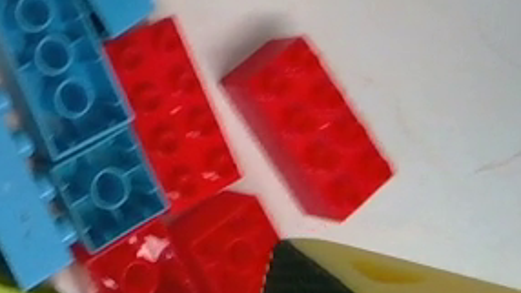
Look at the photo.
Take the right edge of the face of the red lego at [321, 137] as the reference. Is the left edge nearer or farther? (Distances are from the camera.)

Nearer.

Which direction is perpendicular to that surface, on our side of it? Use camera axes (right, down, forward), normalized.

x=0.54, y=0.02, z=-0.84

